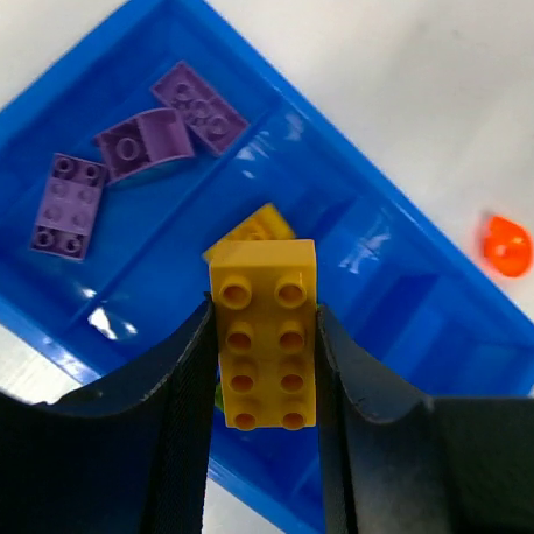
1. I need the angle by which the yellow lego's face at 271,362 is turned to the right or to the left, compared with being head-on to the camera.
1 degree left
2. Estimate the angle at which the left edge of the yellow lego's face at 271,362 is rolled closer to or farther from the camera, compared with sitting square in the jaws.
1 degree closer
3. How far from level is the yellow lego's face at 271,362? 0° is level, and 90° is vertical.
30 degrees
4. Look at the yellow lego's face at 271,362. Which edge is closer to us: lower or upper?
Upper
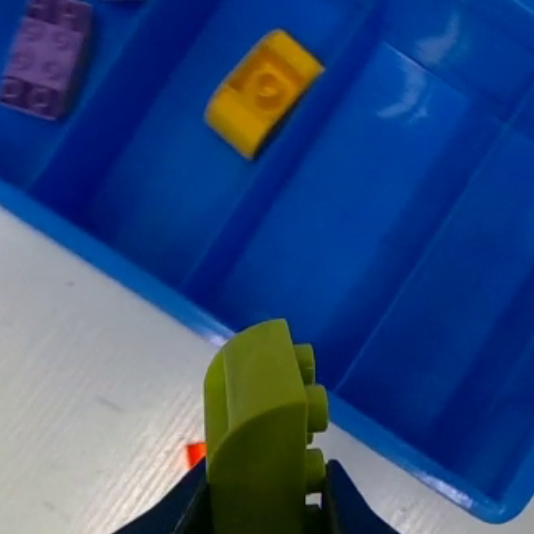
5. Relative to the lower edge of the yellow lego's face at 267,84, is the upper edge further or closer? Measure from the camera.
Further
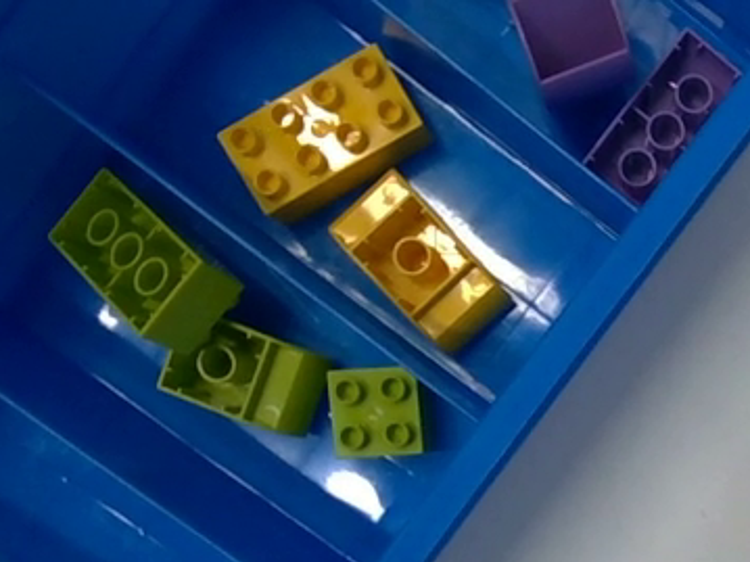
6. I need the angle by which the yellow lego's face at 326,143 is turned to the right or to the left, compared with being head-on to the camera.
19 degrees left
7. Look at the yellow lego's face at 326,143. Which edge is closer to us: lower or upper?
Lower
